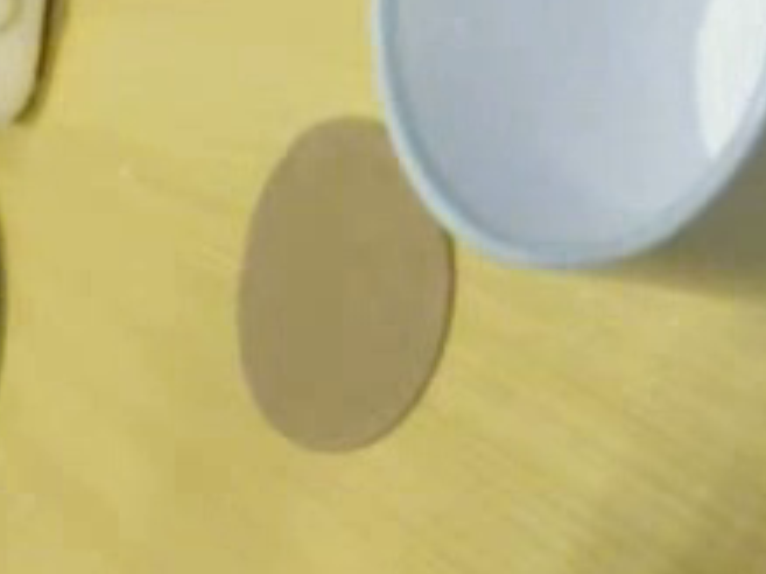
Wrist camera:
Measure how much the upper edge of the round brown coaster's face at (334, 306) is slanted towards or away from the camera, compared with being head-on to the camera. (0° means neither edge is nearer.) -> Away from the camera by 5°
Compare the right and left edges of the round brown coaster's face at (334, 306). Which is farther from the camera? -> The left edge
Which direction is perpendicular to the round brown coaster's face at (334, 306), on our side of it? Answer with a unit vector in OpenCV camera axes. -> (-0.74, -0.06, -0.67)
